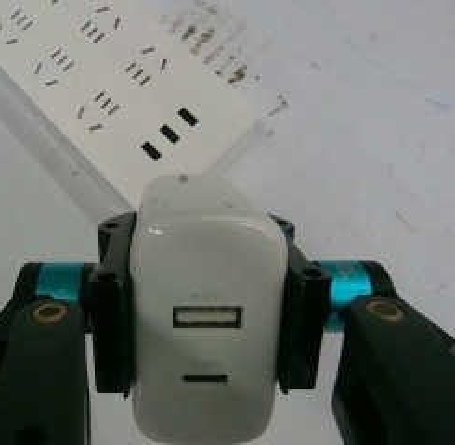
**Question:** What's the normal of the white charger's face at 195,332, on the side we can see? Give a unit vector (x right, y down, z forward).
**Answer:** x=0.16, y=0.24, z=-0.96

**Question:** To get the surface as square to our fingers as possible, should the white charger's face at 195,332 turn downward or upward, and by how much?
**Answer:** Turn it downward by 4 degrees.

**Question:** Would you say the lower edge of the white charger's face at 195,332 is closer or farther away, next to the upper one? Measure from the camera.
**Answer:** Farther away.

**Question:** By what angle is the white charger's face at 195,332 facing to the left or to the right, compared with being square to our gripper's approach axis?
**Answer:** To the left by 2 degrees.

